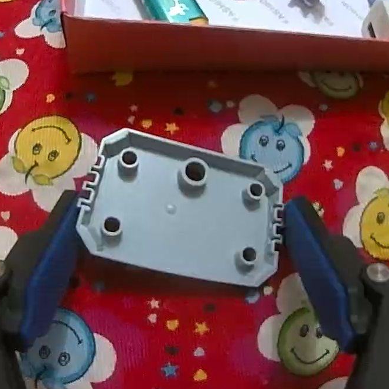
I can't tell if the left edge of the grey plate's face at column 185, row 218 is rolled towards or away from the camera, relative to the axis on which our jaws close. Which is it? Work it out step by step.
Normal (right, down, forward): x=0.20, y=-0.32, z=-0.93
Line between the fingertips: x=1.00, y=0.00, z=0.05
Result: towards
